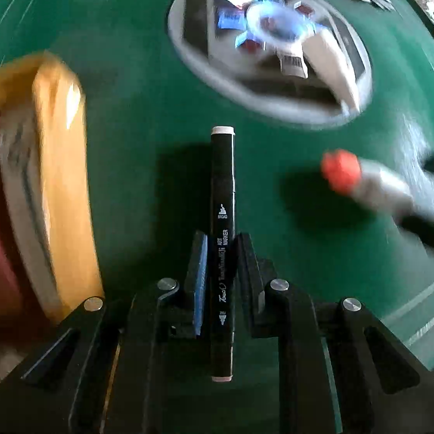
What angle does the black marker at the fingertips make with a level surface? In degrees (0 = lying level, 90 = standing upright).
1 deg
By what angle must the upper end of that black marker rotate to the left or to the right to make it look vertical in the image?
0 deg
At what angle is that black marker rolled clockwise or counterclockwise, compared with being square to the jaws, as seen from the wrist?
0 deg
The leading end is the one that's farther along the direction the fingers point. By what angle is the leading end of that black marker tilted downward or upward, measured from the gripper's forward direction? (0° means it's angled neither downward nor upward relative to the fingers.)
upward by 63 deg
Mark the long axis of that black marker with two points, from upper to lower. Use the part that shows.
<222, 126> and <221, 381>
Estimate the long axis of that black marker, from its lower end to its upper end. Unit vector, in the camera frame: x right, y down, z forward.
[0.01, -1.00, 0.07]
